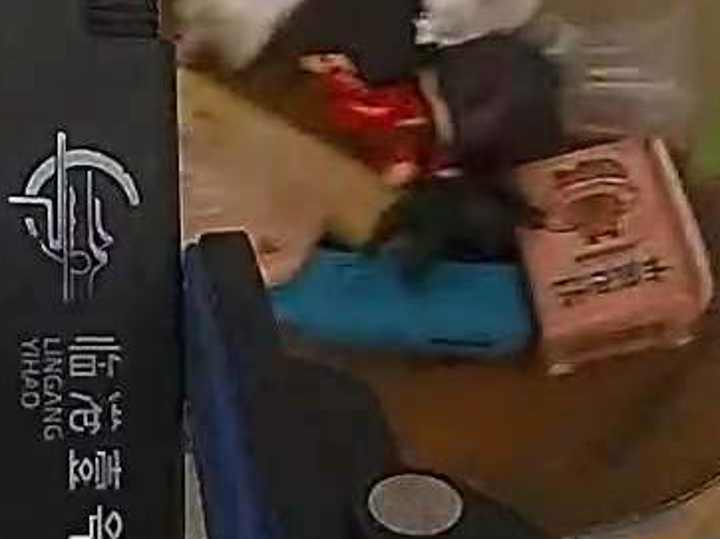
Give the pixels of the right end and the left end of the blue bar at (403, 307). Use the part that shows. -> (537, 315) and (268, 296)
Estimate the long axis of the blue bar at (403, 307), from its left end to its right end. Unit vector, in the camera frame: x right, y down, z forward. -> (0.94, 0.09, 0.33)
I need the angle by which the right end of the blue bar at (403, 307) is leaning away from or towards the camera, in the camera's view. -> 22 deg away
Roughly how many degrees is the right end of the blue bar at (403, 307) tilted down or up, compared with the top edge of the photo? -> 4 deg down
